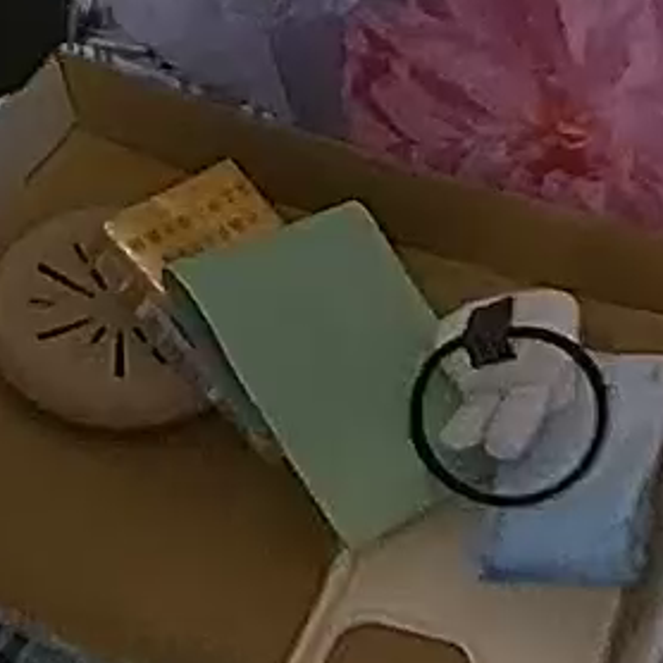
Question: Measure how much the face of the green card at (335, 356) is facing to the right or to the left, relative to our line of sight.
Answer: 22° to the right

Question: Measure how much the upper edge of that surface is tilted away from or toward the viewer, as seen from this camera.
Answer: 19° away from the viewer

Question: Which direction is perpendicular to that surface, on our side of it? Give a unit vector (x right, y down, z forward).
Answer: x=0.36, y=-0.32, z=-0.88

